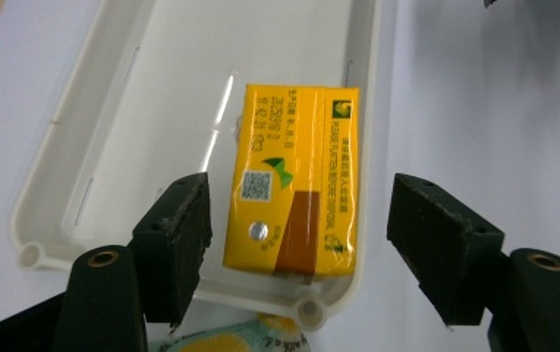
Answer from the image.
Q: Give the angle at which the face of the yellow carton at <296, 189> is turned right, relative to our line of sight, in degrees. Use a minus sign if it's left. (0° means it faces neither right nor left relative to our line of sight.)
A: -3
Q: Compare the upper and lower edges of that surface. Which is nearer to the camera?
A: lower
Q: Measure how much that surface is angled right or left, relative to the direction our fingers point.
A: 8 degrees left
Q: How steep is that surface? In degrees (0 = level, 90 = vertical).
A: 1 degree
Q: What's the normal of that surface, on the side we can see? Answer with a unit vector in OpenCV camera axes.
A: (-0.09, -0.30, -0.95)
